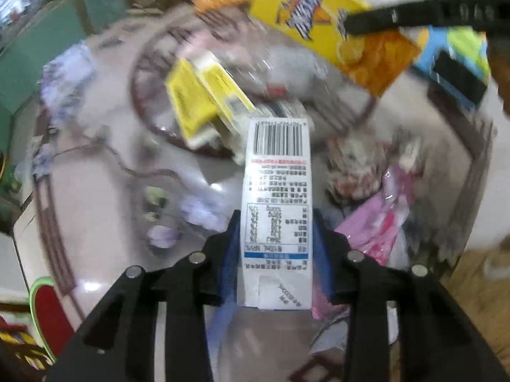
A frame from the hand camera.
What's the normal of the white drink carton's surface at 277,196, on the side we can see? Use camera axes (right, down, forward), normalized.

[-0.08, -0.31, -0.95]

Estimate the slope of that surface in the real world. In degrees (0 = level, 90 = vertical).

6°

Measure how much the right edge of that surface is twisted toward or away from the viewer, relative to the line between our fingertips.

0°

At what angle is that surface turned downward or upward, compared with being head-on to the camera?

17° up

